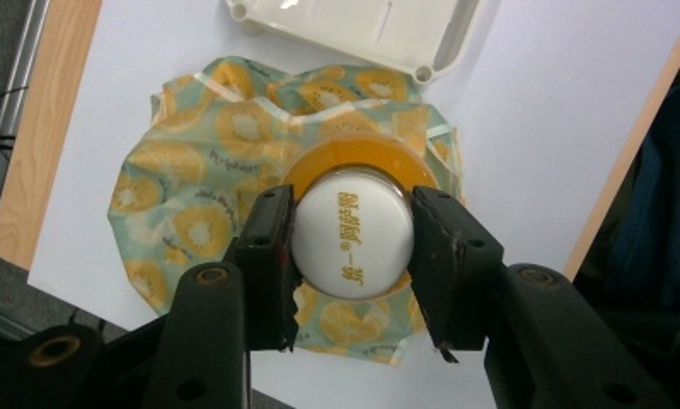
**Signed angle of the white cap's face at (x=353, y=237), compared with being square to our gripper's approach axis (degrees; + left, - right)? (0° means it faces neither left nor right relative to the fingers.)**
5

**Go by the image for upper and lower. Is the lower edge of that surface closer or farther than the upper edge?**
farther

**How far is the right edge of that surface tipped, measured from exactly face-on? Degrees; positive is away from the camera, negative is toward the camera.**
0

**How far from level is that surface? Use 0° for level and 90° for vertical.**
7°

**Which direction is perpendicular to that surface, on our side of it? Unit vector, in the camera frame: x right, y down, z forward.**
x=-0.03, y=0.20, z=-0.98

